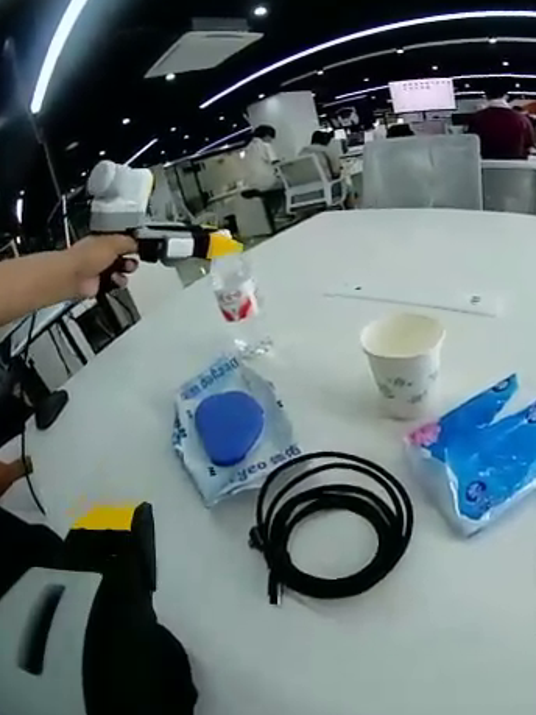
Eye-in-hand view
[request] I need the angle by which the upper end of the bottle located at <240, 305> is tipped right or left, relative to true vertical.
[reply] right by 4 degrees
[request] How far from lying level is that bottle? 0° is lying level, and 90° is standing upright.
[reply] 82 degrees
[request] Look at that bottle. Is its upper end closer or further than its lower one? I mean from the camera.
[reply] closer
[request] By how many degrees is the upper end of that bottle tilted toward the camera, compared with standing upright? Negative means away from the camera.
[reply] 7
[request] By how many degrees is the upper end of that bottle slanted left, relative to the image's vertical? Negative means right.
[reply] 16
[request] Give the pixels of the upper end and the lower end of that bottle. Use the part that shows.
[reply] <226, 254> and <256, 356>
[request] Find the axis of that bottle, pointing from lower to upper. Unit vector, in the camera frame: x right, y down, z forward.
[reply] (-0.22, -0.75, -0.63)
